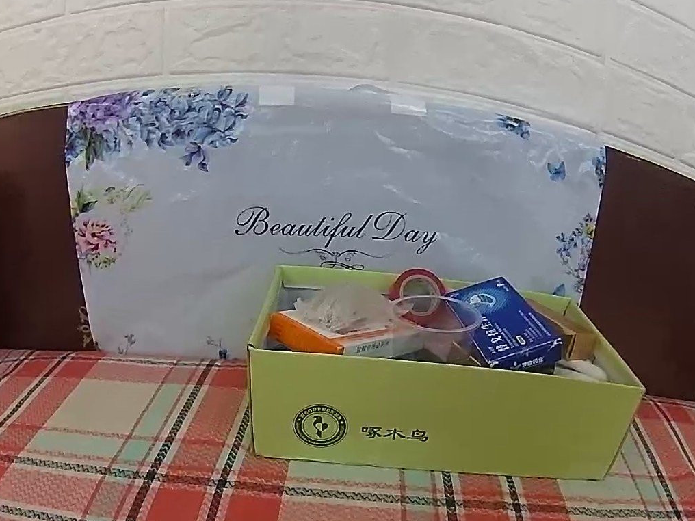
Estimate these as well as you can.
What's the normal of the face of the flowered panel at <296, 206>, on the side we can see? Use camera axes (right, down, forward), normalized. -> (0.02, 0.28, -0.96)
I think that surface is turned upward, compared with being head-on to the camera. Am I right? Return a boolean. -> false
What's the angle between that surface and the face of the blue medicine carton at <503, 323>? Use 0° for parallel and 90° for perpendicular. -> 84°
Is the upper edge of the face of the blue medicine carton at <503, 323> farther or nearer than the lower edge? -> farther
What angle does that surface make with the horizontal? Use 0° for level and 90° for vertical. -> 23°
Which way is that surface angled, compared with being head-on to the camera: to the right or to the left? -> left
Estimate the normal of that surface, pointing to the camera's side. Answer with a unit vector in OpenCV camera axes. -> (-0.31, -0.88, -0.37)
